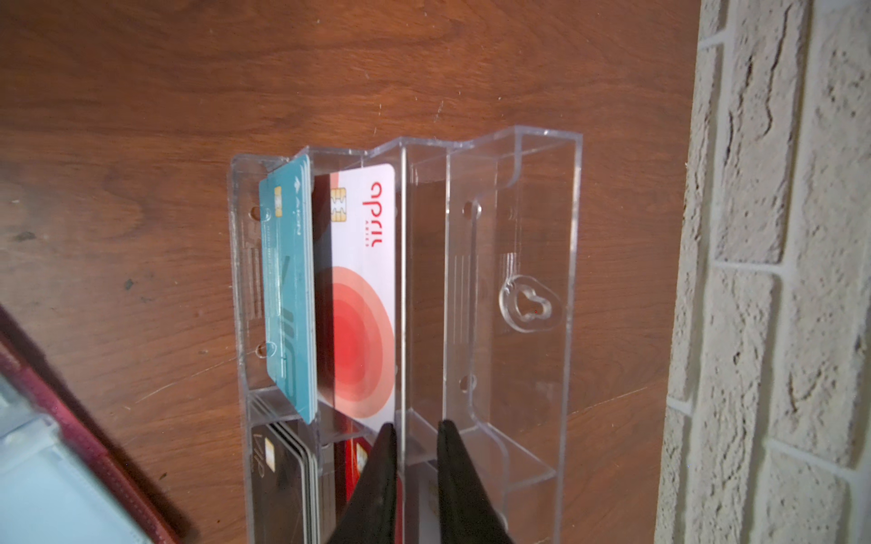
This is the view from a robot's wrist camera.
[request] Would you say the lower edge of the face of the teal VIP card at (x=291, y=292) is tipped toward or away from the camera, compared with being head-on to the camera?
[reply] away
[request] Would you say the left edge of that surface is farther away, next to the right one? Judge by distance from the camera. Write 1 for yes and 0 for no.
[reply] 1
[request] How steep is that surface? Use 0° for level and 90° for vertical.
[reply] 72 deg
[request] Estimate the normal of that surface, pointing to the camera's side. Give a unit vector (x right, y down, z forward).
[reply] [-0.70, 0.08, -0.71]
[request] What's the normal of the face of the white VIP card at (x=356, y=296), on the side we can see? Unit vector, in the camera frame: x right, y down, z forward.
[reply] [-0.51, 0.10, -0.85]
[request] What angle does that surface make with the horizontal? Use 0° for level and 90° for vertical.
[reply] 58 deg
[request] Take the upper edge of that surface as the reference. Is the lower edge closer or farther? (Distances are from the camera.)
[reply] farther
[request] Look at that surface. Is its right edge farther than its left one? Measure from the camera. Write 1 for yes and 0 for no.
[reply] 0
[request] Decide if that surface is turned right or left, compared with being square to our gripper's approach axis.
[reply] left
